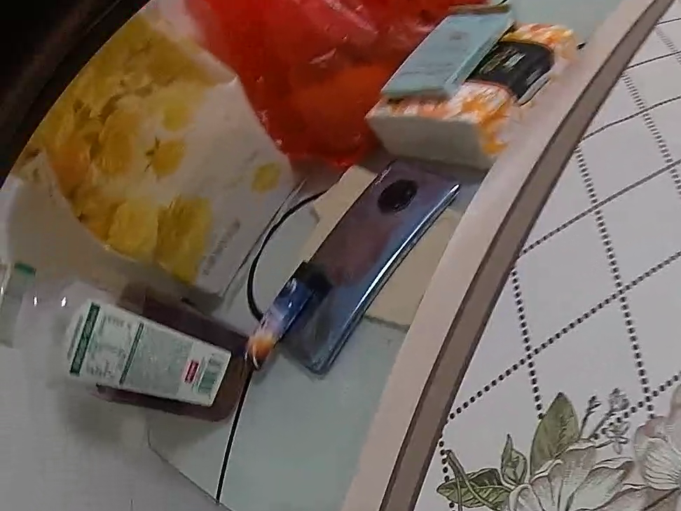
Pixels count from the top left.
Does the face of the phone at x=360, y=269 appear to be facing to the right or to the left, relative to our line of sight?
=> left
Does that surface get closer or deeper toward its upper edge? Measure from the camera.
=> deeper
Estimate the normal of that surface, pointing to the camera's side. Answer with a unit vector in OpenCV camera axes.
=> (-0.55, -0.46, -0.70)
